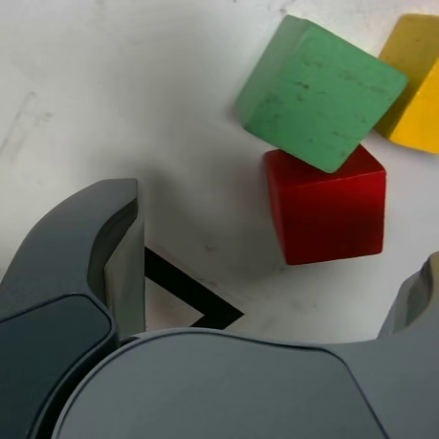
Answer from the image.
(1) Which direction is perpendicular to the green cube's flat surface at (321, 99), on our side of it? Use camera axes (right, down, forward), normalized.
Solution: x=0.02, y=0.51, z=-0.86
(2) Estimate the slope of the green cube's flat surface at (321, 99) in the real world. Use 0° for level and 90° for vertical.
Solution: 2°
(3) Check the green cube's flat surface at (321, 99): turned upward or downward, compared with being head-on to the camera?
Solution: Down
